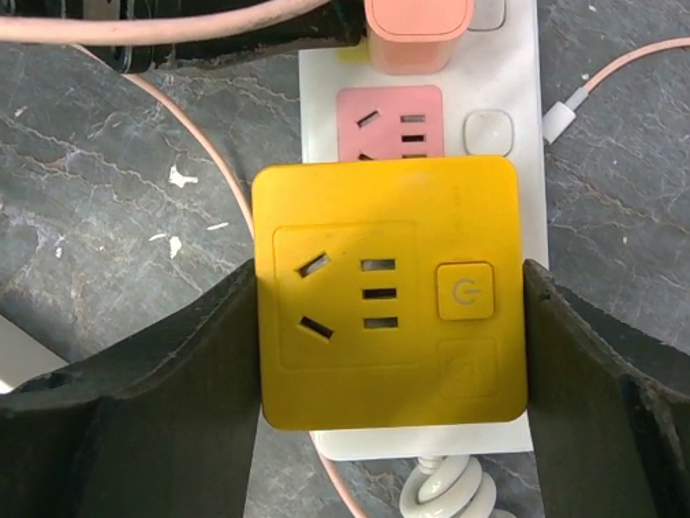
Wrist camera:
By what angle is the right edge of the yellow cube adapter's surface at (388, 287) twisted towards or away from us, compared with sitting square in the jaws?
Away by 2 degrees
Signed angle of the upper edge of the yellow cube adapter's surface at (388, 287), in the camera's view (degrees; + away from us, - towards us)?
-6
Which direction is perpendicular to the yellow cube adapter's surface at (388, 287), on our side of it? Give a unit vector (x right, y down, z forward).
[-0.07, 0.06, -1.00]
